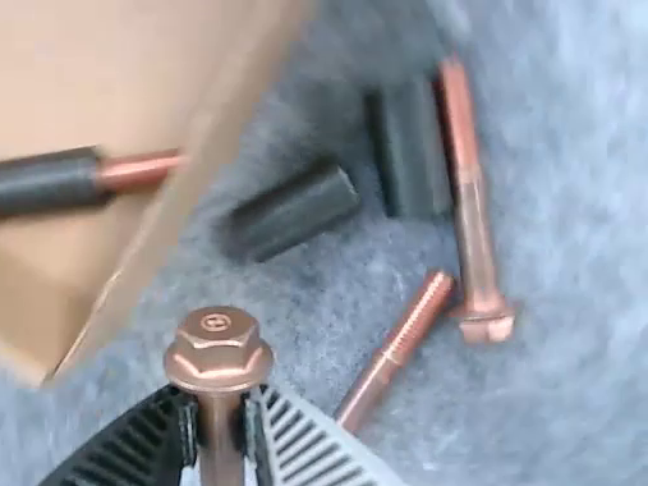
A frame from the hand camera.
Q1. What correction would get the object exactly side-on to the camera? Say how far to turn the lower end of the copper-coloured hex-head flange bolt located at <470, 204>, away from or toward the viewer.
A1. turn it 5° toward the viewer

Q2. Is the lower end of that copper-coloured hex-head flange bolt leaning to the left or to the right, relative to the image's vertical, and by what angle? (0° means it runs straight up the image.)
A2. 7° right

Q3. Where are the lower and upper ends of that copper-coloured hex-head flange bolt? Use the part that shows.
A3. <487, 343> and <452, 58>

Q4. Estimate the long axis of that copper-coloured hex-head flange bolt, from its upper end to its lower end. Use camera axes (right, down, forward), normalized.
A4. [0.17, 0.98, 0.10]

